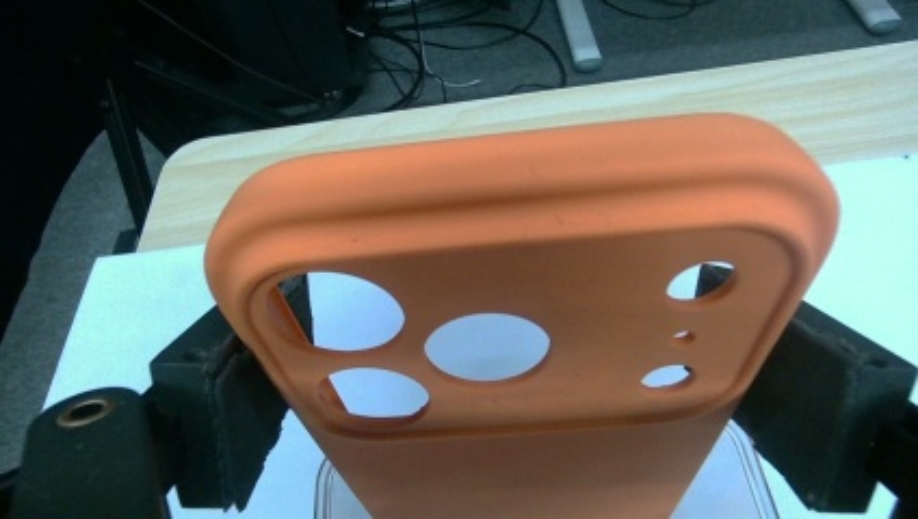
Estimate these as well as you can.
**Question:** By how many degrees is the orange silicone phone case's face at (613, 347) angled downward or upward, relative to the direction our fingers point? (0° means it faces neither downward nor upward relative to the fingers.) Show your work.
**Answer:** Normal (right, down, forward): x=0.00, y=0.67, z=-0.74
Fingers: x=0.00, y=-0.30, z=0.95
Result: downward by 24°

